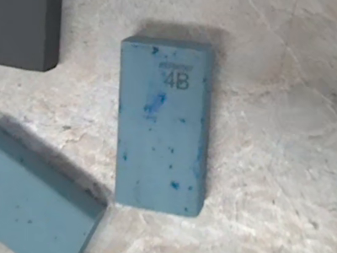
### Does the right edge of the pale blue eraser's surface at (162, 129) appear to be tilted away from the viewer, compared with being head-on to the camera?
No.

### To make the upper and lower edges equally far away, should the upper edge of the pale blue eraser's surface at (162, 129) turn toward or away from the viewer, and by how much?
Turn it away from the viewer by 18°.

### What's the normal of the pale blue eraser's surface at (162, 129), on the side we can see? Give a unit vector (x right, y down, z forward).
x=-0.31, y=0.29, z=-0.91

